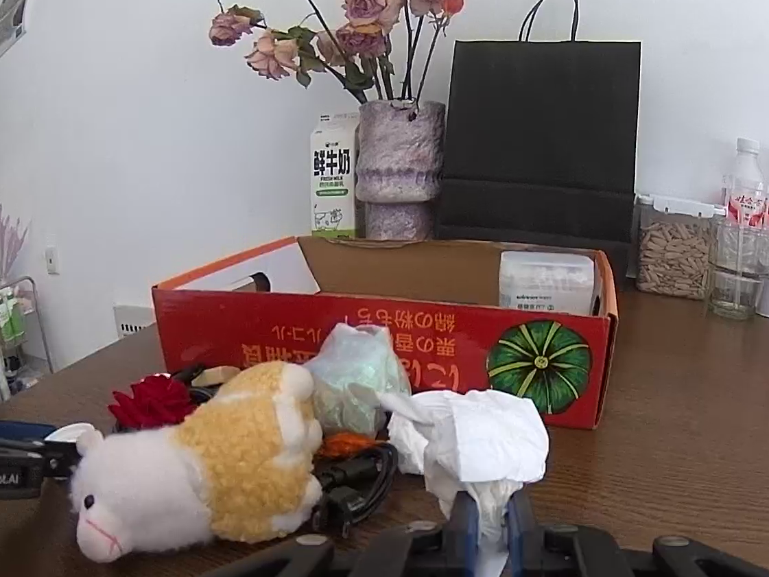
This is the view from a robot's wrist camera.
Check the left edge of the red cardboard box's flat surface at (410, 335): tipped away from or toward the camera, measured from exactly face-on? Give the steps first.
Normal (right, down, forward): x=-0.36, y=0.29, z=-0.89
Result: Away from the camera.
